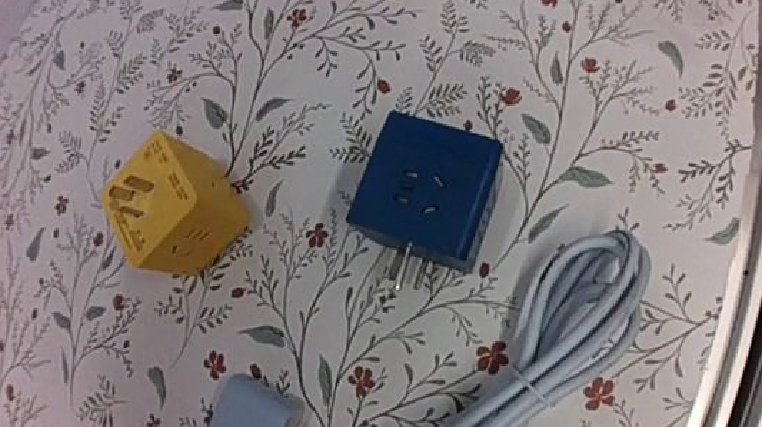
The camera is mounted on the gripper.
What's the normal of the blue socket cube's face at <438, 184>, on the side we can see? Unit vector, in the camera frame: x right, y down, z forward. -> x=-0.23, y=-0.23, z=-0.94
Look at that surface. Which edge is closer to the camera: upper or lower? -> the lower edge
